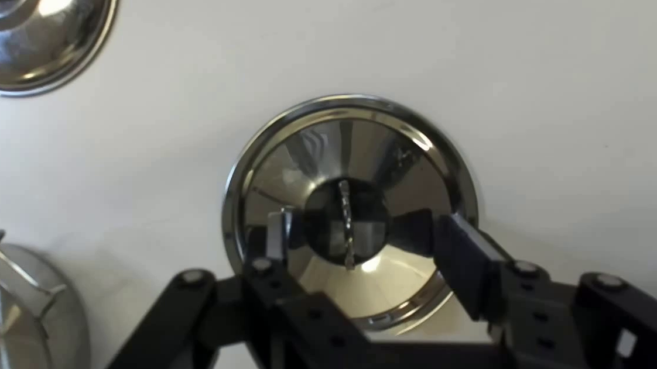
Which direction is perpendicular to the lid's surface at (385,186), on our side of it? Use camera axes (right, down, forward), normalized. [-0.01, 0.08, -1.00]
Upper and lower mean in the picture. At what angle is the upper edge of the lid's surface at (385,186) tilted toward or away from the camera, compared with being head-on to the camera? 5 degrees toward the camera
